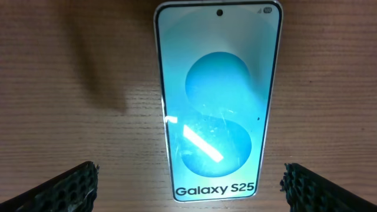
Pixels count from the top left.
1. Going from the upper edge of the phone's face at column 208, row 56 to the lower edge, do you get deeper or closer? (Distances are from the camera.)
deeper
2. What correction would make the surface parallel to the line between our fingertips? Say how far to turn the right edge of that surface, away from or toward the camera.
turn it toward the camera by 5°
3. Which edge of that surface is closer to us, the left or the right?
left
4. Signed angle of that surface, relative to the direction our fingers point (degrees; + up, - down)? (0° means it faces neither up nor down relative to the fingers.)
4
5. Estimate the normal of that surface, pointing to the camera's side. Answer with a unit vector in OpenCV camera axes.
[0.08, 0.38, -0.92]
